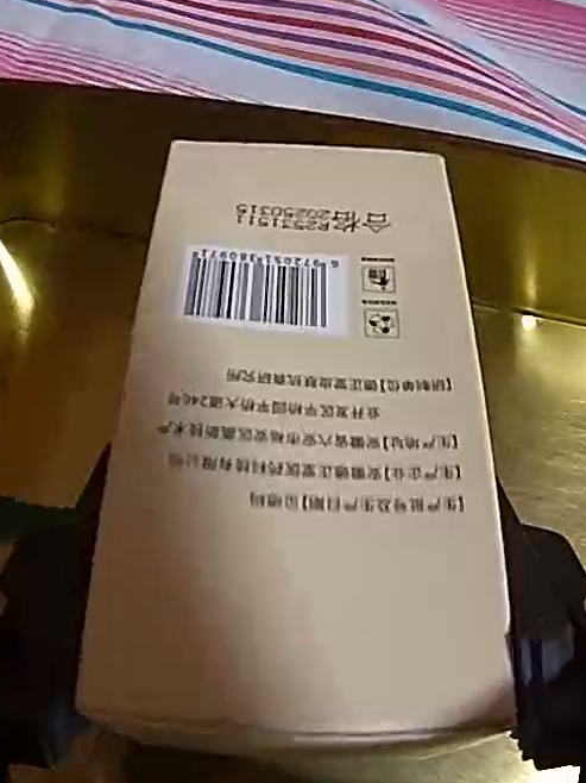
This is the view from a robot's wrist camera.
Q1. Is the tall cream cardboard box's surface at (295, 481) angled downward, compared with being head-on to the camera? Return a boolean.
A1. False

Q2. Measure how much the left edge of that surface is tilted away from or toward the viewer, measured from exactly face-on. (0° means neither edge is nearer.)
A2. Toward by 3°.

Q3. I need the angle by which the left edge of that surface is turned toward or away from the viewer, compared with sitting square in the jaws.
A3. Toward by 1°.

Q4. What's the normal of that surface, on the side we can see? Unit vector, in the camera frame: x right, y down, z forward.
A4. [0.04, -0.51, -0.86]

